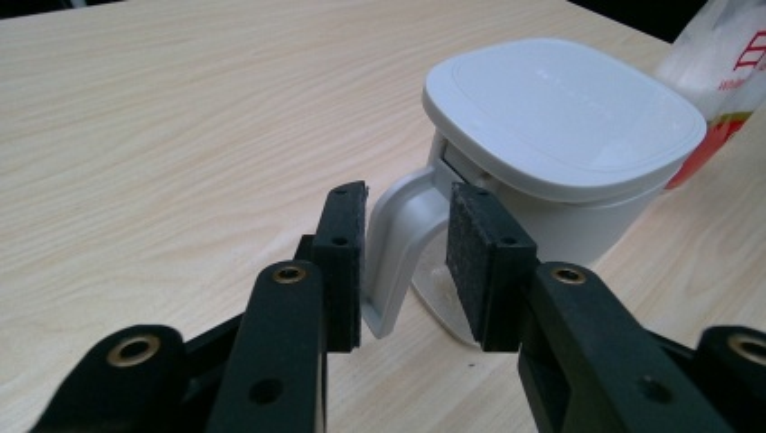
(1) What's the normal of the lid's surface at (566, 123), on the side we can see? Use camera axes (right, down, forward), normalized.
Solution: (0.05, -0.62, -0.78)
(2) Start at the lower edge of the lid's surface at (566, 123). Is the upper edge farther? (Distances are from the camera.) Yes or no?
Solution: Yes
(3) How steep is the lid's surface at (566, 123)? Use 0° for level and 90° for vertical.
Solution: 3 degrees
